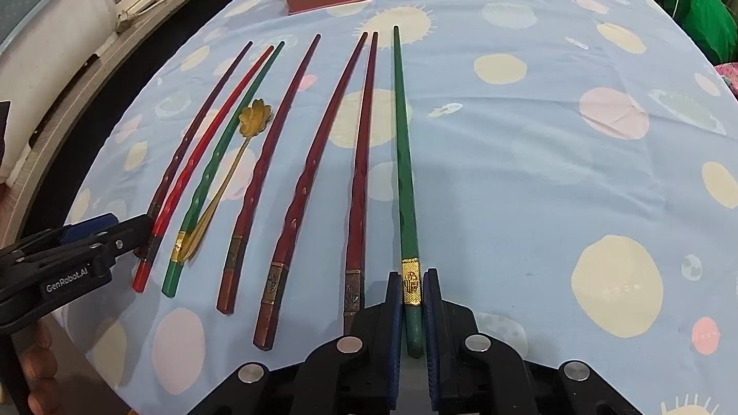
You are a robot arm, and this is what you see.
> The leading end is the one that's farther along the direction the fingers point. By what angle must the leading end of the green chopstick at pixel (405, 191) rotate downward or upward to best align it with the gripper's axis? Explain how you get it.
Ends: upper (396, 25); lower (417, 357)
Axis, lower to upper (right, down, forward): [0.01, -0.85, 0.53]
Fingers: [0.13, -0.27, 0.95]
Result: Turn it downward by 43 degrees.
